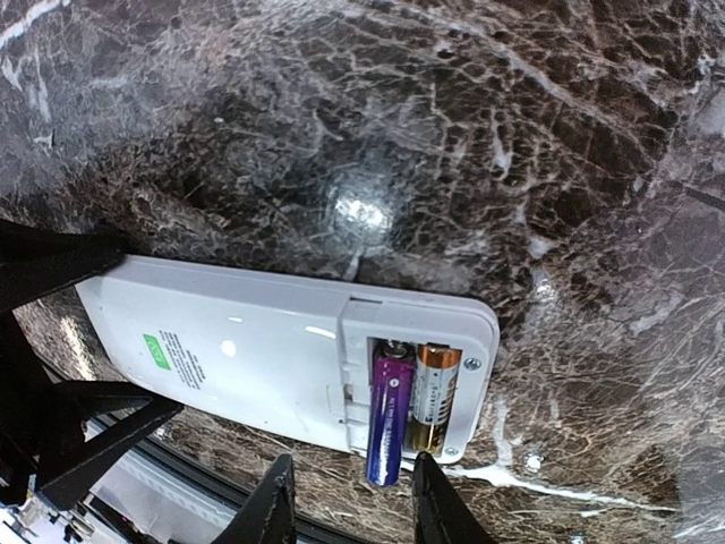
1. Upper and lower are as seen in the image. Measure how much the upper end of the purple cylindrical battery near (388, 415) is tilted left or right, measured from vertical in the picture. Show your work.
Ends: upper (395, 344); lower (381, 485)
Result: right by 6 degrees
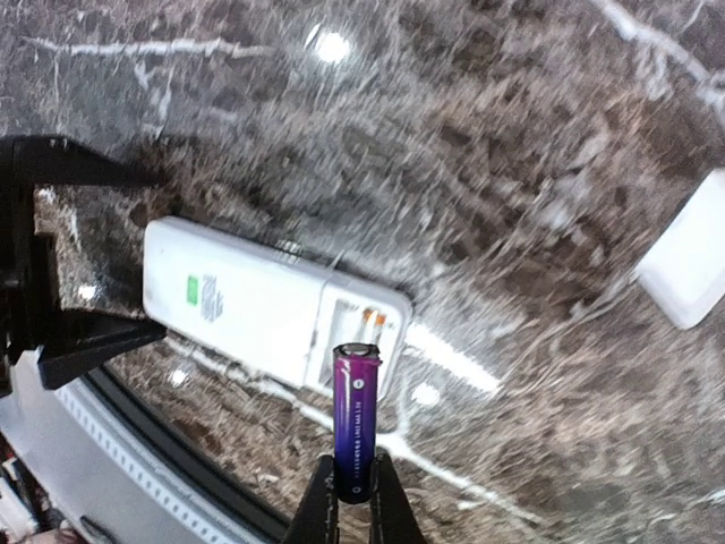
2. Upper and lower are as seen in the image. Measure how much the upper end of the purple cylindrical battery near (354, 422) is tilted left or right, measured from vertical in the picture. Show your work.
Ends: upper (358, 343); lower (350, 502)
Result: right by 3 degrees
